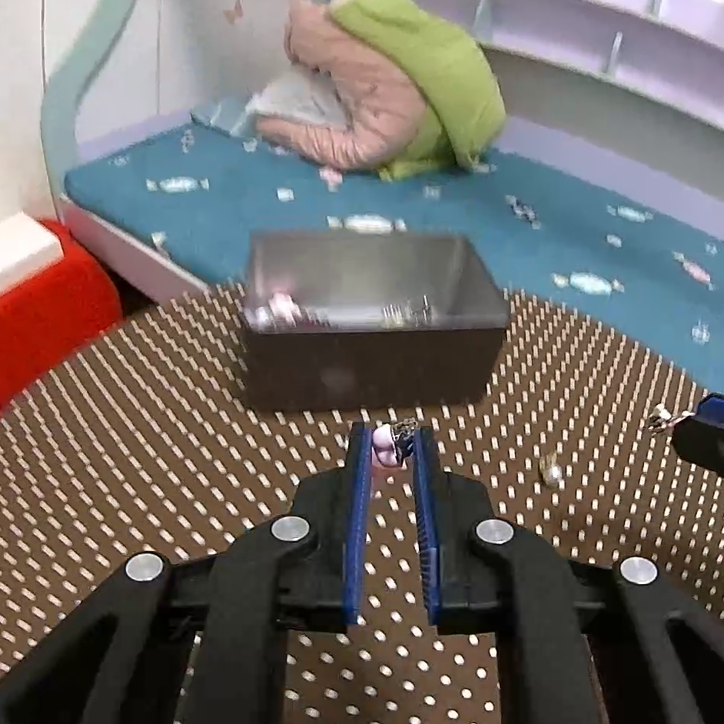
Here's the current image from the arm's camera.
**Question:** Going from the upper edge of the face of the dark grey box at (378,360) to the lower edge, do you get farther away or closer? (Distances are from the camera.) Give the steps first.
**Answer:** Normal (right, down, forward): (0.13, 0.70, -0.70)
Result: farther away

